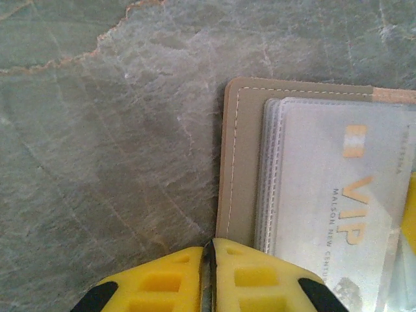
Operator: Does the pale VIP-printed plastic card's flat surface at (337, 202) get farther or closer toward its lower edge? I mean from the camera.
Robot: farther
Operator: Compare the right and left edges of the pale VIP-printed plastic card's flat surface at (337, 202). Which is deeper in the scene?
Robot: right
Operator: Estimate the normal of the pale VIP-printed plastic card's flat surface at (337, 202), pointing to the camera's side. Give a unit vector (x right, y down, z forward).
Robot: [0.25, 0.20, -0.95]
